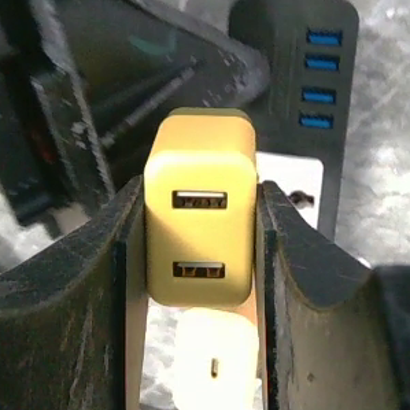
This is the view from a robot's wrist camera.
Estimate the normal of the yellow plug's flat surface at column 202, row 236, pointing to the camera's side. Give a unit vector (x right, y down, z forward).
(-0.07, 0.36, -0.93)

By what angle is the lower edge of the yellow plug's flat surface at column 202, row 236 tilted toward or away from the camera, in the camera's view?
24 deg away from the camera.

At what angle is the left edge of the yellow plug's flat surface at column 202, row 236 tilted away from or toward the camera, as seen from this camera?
4 deg away from the camera.

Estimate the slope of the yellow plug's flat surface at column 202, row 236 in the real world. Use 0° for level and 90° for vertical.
11 deg.

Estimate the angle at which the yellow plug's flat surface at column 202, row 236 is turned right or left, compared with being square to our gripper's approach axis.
2 deg left.

